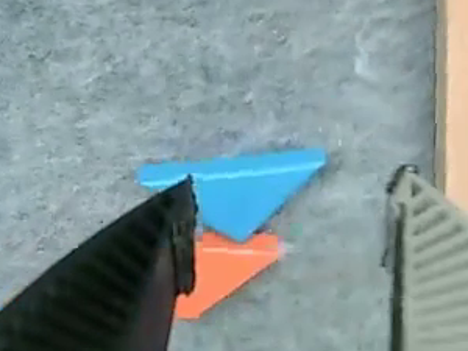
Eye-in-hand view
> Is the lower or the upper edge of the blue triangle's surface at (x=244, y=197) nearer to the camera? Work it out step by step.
Normal (right, down, forward): x=0.01, y=0.57, z=-0.82
Result: Upper
